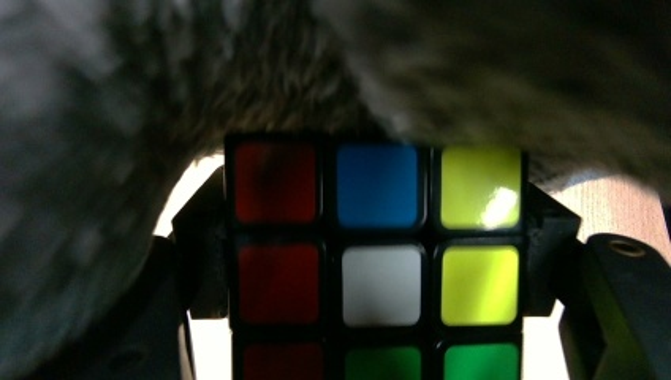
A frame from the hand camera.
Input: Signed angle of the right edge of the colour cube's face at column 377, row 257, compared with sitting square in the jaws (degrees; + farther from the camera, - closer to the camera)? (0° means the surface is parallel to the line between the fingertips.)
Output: 2
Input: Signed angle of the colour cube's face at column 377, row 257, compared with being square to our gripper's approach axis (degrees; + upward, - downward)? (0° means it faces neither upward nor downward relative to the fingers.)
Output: 12
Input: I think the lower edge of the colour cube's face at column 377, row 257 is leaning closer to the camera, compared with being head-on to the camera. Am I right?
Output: No
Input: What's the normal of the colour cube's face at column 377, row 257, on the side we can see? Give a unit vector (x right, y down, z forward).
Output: (0.03, 0.09, -1.00)
